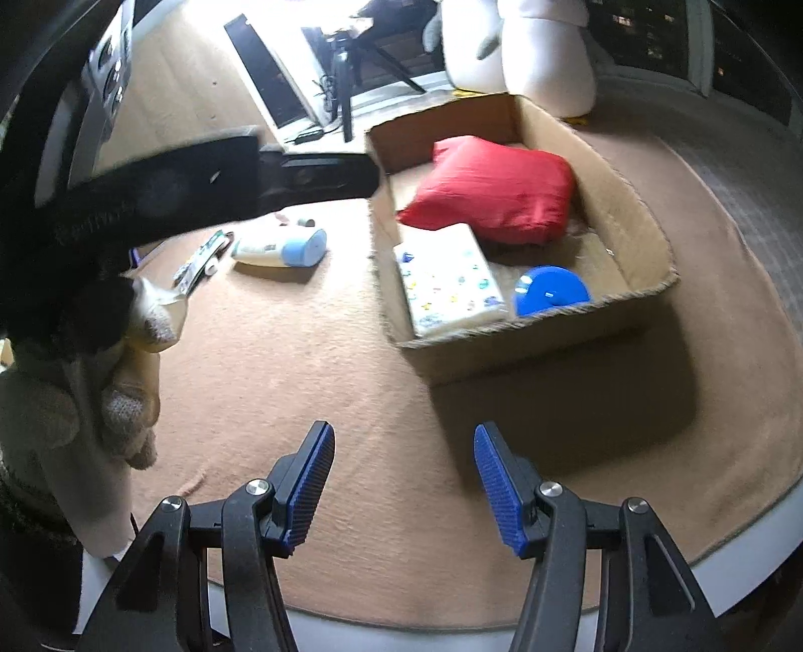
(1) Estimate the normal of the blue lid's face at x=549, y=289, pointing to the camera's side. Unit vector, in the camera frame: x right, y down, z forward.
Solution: x=-0.31, y=-0.38, z=-0.87
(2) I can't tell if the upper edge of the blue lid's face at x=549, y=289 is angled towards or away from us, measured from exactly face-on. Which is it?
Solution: away
